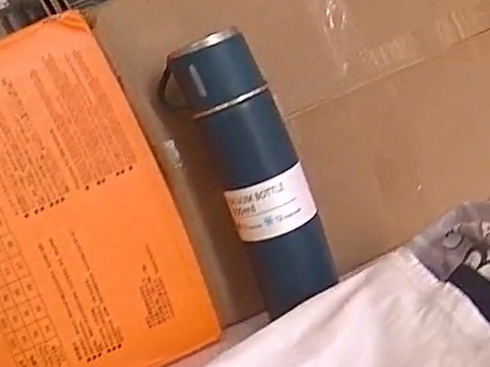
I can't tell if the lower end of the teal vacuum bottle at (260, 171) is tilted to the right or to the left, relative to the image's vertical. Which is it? Right.
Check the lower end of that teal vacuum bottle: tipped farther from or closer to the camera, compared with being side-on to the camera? Farther.
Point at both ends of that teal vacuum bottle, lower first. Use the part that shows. (303, 309) and (204, 37)
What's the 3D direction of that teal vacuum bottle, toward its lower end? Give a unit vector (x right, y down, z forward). x=0.34, y=0.92, z=0.18
